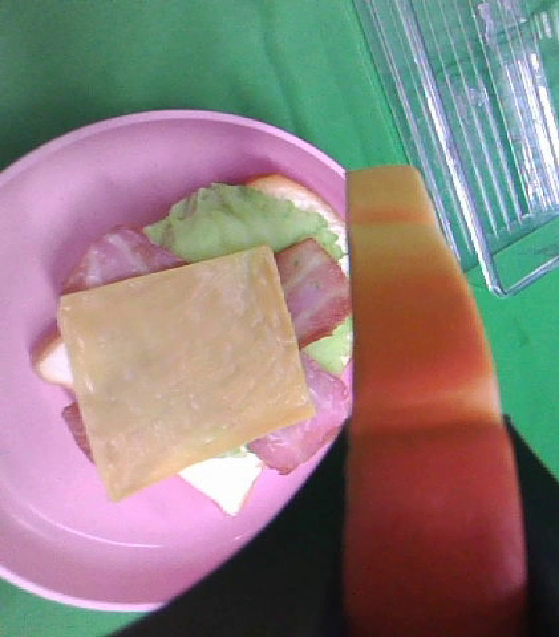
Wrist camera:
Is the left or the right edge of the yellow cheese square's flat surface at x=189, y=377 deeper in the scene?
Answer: the right edge
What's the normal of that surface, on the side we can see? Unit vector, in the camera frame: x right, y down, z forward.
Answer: [0.33, 0.04, -0.94]
